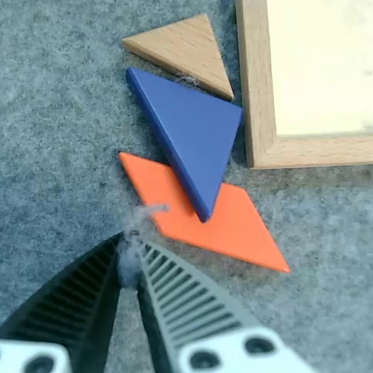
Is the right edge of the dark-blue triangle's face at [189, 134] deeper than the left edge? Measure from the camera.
Yes.
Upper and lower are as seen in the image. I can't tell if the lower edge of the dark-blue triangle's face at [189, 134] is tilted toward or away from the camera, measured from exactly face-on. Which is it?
Toward.
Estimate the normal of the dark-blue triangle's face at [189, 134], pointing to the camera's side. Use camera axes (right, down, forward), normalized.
(0.21, -0.31, -0.93)
